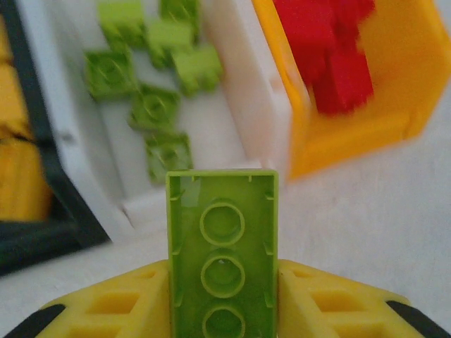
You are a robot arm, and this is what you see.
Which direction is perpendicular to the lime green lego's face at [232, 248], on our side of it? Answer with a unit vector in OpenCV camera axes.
(-0.07, 0.00, -1.00)

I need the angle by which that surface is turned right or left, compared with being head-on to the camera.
2° left.

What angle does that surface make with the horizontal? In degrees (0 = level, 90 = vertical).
15°.

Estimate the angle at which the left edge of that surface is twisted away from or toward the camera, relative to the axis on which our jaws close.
5° away from the camera.

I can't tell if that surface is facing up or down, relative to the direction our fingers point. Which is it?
Up.

